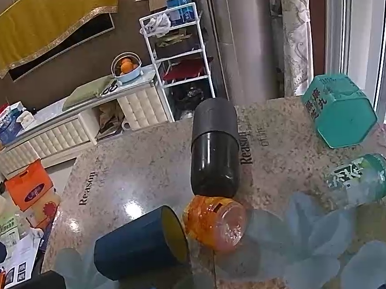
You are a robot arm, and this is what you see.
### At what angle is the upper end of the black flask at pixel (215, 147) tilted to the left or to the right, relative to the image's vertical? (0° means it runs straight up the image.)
0°

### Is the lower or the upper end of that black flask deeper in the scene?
upper

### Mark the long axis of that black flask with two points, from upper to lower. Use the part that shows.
(215, 97) and (216, 198)

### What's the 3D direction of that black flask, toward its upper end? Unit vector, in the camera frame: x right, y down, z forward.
[0.04, -0.73, 0.68]

